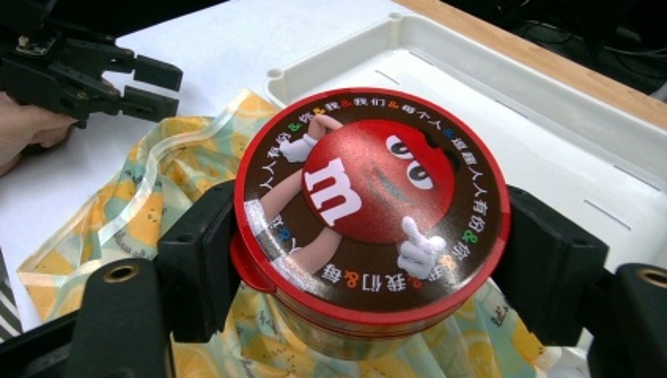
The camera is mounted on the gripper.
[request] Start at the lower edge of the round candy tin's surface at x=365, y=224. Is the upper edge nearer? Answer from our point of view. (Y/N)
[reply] N
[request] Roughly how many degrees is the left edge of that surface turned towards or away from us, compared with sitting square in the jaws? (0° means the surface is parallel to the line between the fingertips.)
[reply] towards us by 1 deg
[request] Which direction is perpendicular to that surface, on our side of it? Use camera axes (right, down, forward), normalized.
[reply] (0.02, -0.51, -0.86)
